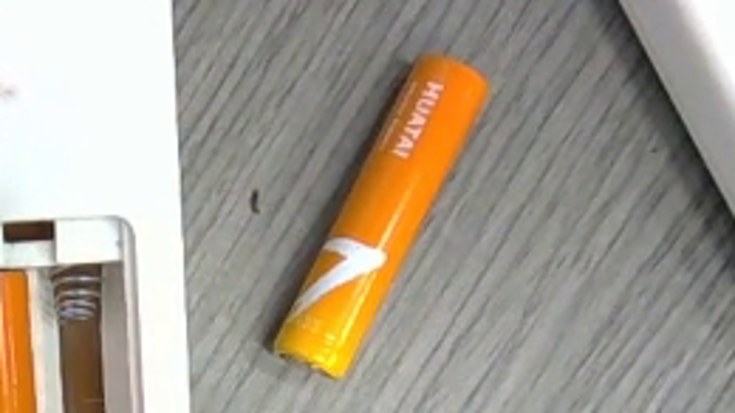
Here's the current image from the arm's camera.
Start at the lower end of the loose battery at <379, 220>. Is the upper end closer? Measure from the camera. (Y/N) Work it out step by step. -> Ends: upper <456, 57>; lower <308, 369>
Axis, lower to upper (right, down, forward): [0.40, -0.88, 0.27]
Result: N
